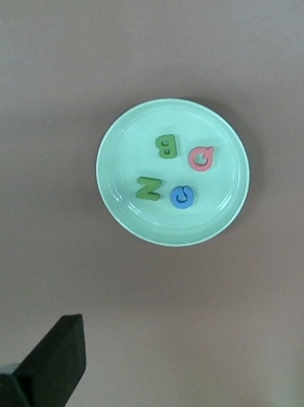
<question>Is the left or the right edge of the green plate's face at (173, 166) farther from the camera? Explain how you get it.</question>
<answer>Normal (right, down, forward): [-0.20, 0.34, -0.92]
Result: The left edge.</answer>
